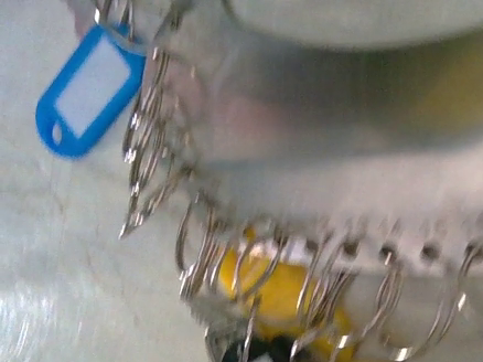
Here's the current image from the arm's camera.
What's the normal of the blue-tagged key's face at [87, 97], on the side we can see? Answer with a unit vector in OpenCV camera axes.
(-0.52, -0.05, -0.85)
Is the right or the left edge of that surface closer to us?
the right edge
